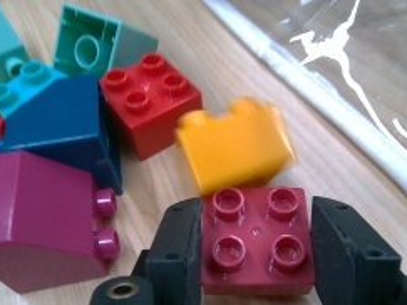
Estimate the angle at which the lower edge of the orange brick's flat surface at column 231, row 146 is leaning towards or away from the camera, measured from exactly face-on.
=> towards by 21°
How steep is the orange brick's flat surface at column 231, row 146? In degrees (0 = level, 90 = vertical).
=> 21°
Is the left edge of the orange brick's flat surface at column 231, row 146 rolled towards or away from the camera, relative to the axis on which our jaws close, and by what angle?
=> towards by 6°
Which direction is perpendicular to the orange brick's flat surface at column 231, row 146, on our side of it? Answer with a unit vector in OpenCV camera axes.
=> x=0.04, y=-0.34, z=-0.94
